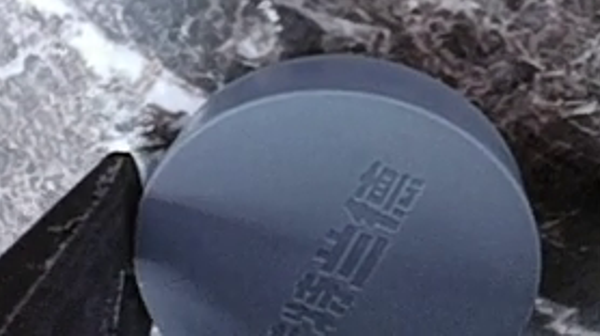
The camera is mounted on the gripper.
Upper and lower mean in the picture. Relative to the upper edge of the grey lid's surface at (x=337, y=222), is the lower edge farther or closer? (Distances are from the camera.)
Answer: Farther
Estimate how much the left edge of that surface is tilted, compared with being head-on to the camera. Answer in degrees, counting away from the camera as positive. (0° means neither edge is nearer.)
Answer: 3
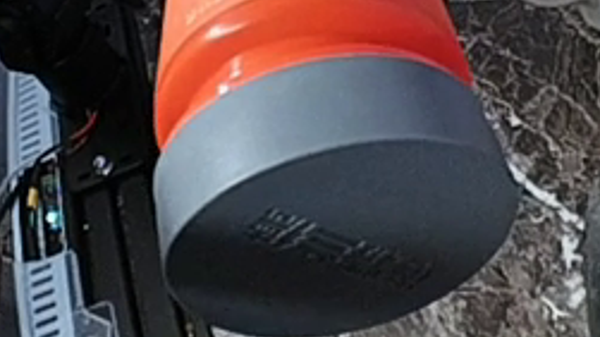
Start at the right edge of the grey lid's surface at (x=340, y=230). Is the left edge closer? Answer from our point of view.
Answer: Yes
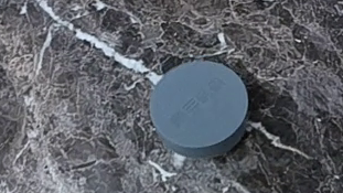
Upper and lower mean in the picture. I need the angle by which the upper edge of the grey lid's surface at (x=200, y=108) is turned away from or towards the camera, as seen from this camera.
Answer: 18° away
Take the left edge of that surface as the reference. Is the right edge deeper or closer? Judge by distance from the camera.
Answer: Closer
